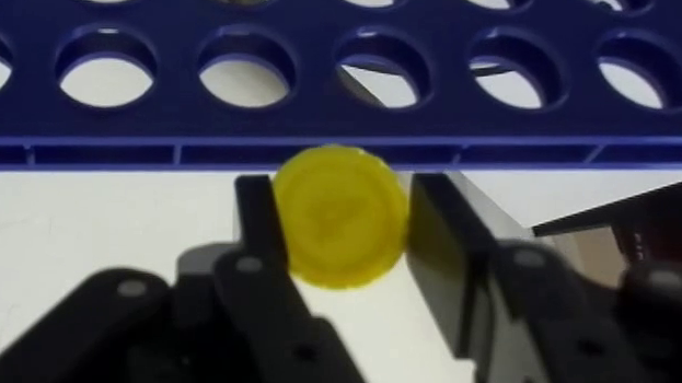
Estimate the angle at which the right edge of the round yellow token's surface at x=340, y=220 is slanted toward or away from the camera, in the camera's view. 14° away.
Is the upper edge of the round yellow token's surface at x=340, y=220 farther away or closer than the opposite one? Farther away.
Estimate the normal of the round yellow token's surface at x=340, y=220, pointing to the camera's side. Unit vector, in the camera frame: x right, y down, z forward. [0.23, -0.27, -0.93]
